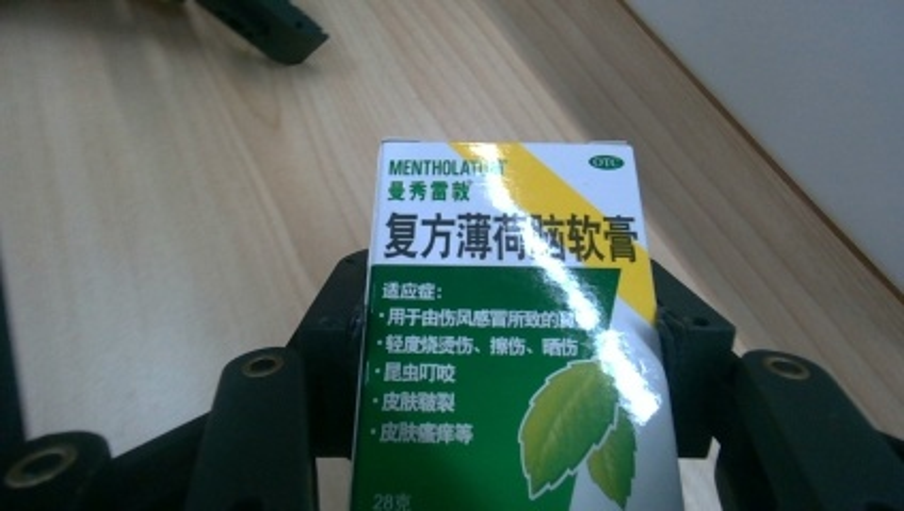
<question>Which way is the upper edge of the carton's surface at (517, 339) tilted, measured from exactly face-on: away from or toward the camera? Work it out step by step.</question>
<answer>Normal (right, down, forward): x=-0.02, y=-0.32, z=-0.95
Result: away</answer>
